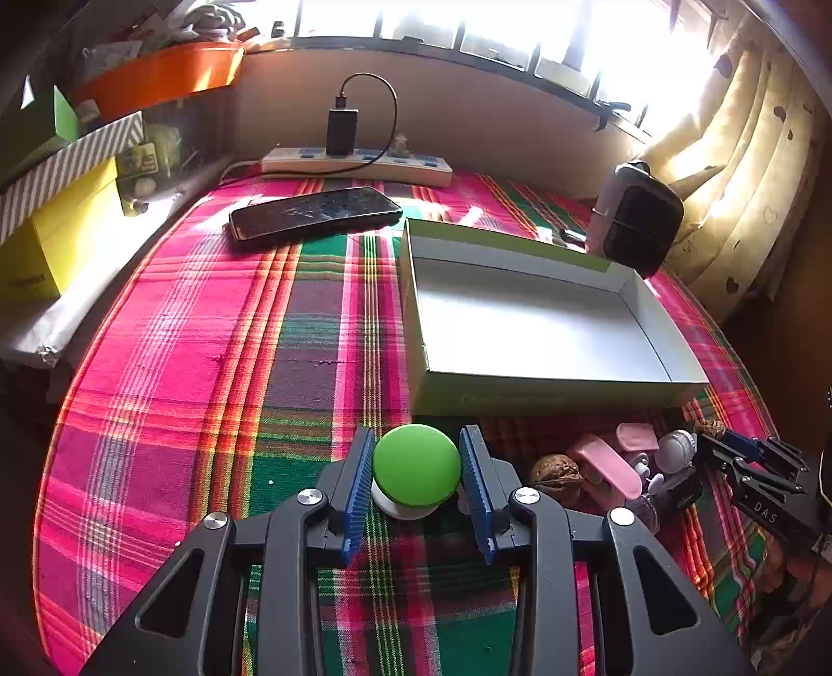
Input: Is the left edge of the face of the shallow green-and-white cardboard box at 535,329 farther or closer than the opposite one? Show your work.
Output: Normal (right, down, forward): [0.19, -0.66, -0.72]
Result: Closer
